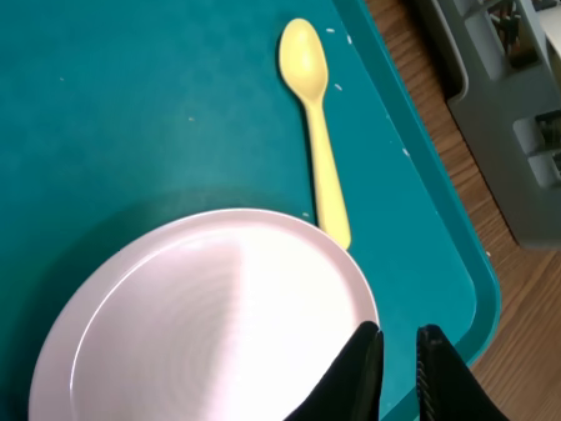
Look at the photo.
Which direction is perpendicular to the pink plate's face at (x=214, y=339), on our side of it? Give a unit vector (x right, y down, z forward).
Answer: [0.25, 0.02, -0.97]
